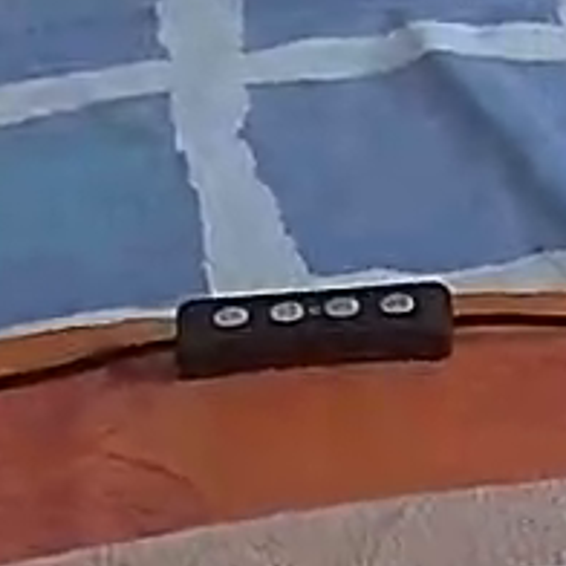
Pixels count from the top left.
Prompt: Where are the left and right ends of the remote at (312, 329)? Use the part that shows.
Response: (171, 343) and (454, 320)

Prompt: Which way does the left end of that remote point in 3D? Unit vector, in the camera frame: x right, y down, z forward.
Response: x=-1.00, y=0.05, z=-0.05

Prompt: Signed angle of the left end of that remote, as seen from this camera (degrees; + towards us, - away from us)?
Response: 4

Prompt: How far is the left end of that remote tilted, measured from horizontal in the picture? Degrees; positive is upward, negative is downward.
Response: -5

